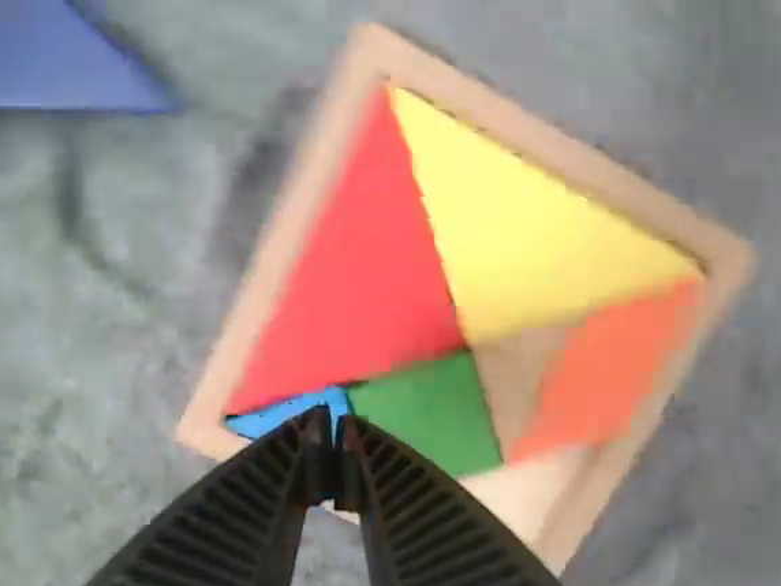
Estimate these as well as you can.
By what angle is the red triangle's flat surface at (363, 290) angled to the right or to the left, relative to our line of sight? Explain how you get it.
Normal (right, down, forward): x=0.05, y=0.12, z=-0.99
Result: 0 degrees
